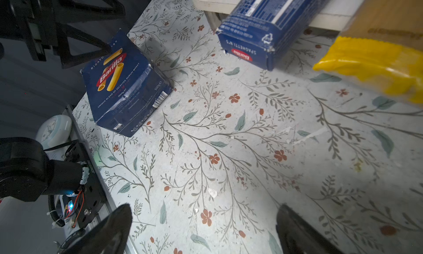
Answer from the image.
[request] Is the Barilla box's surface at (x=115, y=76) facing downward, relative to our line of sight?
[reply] No.
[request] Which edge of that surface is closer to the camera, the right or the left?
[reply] Right.
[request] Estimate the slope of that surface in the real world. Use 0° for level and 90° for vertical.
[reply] 2°.
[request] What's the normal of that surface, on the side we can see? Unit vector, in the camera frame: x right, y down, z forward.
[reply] [-0.34, -0.35, -0.87]
